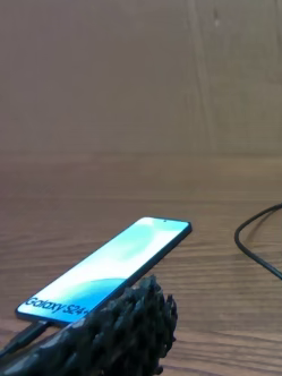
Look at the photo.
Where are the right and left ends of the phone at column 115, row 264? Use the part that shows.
column 182, row 213 and column 30, row 328
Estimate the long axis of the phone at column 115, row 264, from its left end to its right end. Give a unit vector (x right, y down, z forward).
x=0.68, y=-0.46, z=0.57
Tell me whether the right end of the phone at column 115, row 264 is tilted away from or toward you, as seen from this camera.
away from me
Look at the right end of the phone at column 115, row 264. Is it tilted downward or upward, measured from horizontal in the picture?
upward
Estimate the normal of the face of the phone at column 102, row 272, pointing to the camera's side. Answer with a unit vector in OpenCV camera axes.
x=-0.27, y=-0.88, z=-0.39
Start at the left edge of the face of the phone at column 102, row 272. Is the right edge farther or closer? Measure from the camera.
closer
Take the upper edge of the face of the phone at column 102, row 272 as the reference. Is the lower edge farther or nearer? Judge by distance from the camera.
nearer
